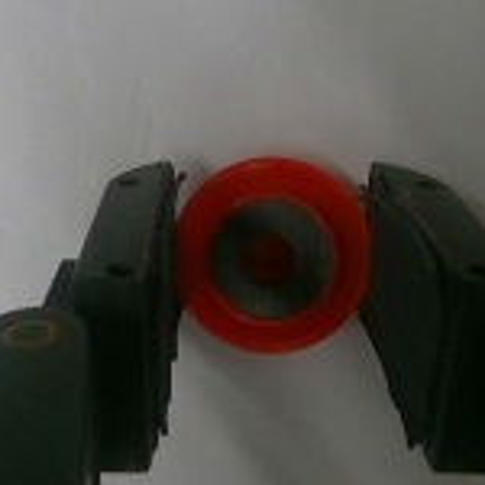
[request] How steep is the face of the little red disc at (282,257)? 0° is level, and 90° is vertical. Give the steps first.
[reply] Normal (right, down, forward): (-0.01, 0.07, -1.00)
Up: (-0.01, 0.08, -1.00)
Result: 1°.
